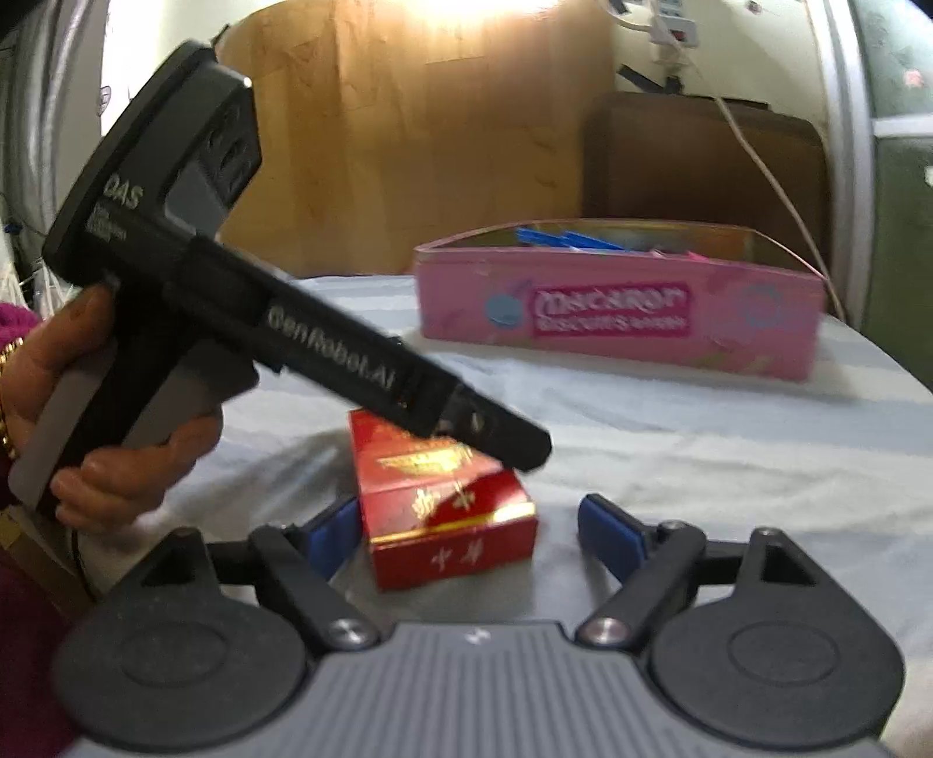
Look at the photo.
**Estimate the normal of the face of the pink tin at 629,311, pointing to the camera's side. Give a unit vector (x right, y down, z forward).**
[-0.45, 0.42, -0.79]

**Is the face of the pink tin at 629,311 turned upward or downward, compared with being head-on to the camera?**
Down.

